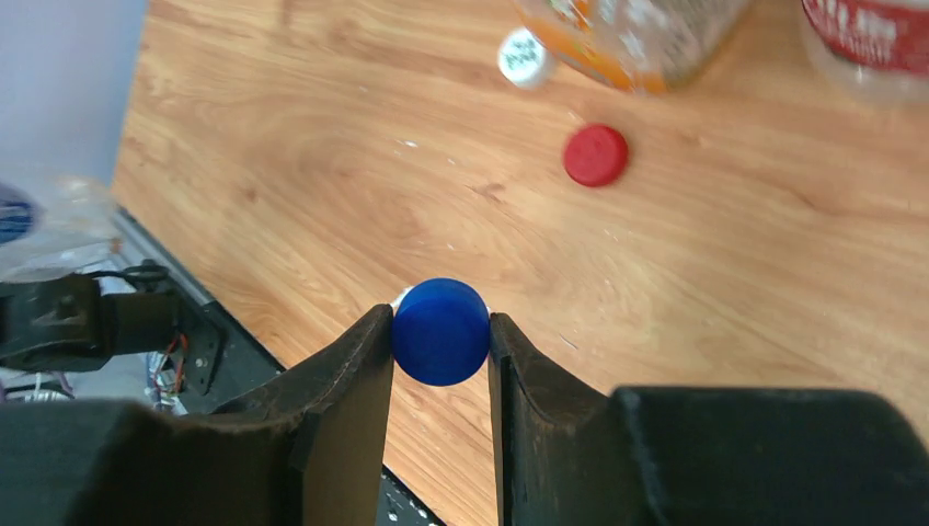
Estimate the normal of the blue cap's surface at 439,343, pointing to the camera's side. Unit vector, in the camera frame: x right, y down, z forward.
x=-0.04, y=0.19, z=-0.98
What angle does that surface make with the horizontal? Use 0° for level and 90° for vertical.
35°
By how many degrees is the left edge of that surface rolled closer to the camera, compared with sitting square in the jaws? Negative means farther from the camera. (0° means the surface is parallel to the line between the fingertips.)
-2
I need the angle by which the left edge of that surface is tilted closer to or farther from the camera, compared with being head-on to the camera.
6° farther from the camera
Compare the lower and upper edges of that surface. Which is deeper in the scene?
The lower edge
